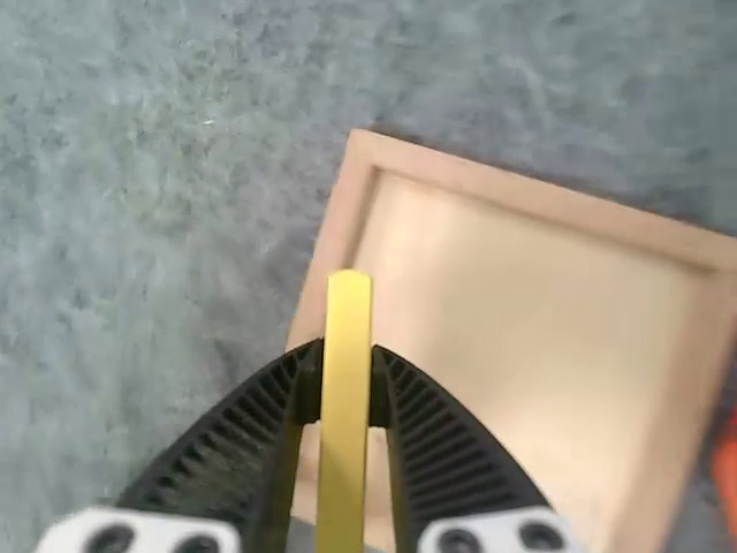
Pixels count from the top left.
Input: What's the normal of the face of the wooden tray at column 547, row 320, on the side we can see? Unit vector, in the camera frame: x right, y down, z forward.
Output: x=-0.17, y=0.00, z=-0.99
